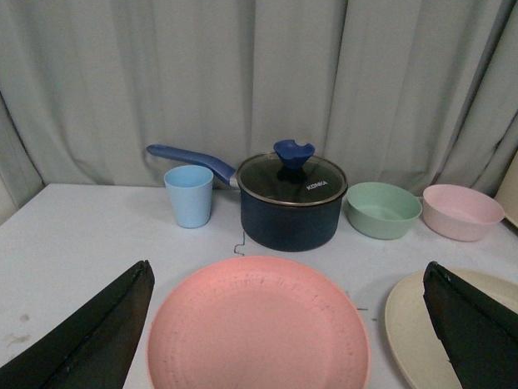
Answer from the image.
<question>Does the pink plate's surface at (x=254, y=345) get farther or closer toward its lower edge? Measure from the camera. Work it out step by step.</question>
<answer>Normal (right, down, forward): x=0.04, y=-0.85, z=-0.53
Result: closer</answer>
